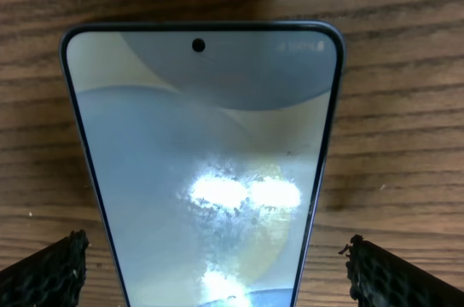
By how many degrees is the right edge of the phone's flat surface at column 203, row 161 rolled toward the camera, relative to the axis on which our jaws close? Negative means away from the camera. 1
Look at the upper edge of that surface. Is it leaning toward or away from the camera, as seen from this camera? toward the camera
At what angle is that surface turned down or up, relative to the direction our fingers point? down by 2°
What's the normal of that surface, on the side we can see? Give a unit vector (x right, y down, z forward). (0.01, 0.47, -0.88)
